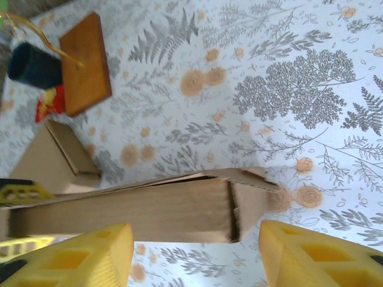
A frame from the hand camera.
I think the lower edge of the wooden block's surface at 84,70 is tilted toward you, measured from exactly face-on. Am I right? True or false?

True

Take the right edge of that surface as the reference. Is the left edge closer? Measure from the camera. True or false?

False

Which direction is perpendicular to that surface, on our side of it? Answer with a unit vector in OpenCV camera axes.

[-0.45, -0.14, -0.88]

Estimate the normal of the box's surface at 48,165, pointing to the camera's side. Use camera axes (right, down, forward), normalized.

[-0.45, -0.16, -0.88]

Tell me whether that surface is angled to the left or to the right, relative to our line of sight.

To the left

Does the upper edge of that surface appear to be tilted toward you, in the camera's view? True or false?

False

